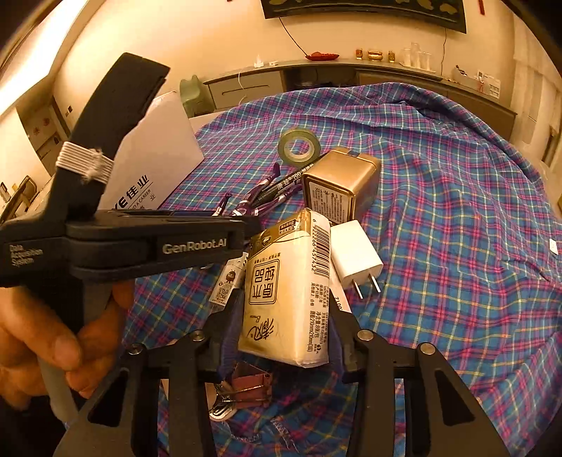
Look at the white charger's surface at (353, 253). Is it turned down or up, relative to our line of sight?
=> up
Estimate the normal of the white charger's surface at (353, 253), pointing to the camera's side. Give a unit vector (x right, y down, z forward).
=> x=-0.26, y=-0.63, z=-0.73
